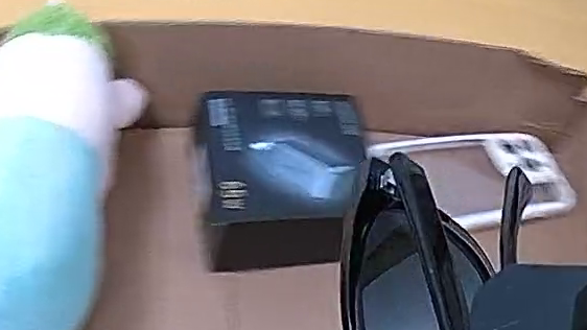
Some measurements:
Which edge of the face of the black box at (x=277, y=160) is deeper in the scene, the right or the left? the right edge
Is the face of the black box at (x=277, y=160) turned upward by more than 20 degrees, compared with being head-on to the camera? yes
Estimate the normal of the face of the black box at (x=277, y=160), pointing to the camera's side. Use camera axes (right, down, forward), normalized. (0.24, -0.65, -0.72)
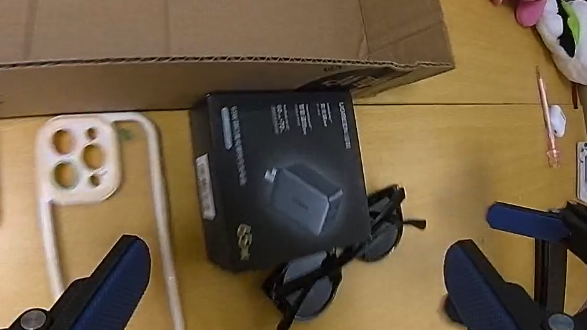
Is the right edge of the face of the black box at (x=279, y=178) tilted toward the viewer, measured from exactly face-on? no
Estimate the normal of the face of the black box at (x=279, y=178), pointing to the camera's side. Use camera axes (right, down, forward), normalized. (0.47, -0.08, -0.88)
